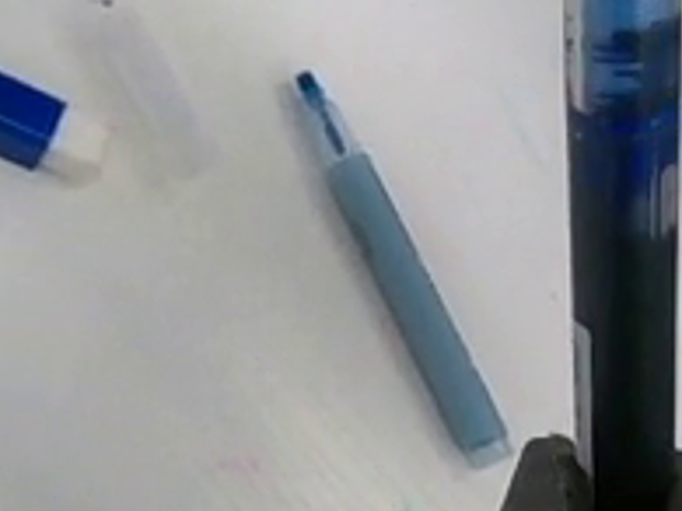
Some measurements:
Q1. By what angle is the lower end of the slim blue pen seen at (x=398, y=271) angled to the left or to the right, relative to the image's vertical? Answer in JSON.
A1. {"direction": "right", "degrees": 26}

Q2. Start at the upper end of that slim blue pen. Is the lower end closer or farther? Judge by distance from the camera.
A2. Closer.

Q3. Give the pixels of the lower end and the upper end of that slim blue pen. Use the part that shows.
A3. (x=493, y=462) and (x=300, y=74)

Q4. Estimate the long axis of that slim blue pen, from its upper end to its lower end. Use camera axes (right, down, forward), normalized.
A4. (0.42, 0.87, -0.27)

